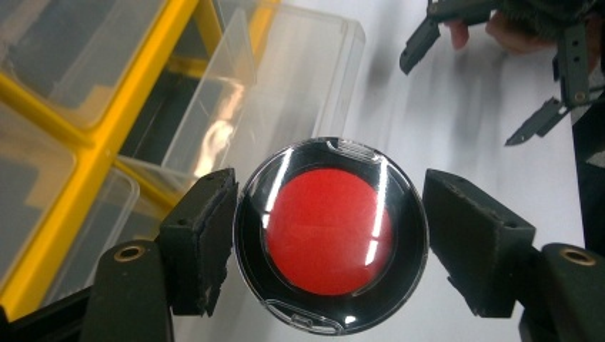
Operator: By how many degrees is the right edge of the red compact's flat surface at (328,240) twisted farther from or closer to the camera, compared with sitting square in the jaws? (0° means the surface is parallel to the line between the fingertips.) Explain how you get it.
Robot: Normal (right, down, forward): (0.00, -0.29, -0.96)
Line between the fingertips: (1.00, 0.00, 0.00)
Result: 0 deg
